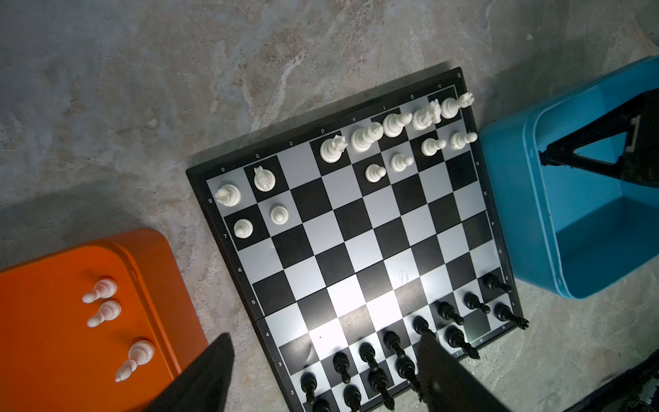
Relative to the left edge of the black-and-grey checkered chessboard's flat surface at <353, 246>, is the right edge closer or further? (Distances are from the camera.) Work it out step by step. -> Normal (right, down, forward): (0.19, 0.06, -0.98)
Result: Further
